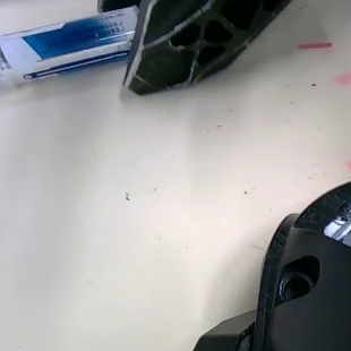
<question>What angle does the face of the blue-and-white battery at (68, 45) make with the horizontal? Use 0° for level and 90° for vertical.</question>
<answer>61°</answer>
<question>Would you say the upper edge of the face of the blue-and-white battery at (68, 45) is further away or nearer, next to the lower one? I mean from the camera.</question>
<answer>nearer</answer>
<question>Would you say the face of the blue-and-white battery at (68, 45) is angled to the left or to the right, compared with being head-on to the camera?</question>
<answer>to the left</answer>
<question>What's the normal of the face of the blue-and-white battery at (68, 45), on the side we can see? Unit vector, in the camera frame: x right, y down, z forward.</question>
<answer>[-0.19, 0.37, -0.91]</answer>
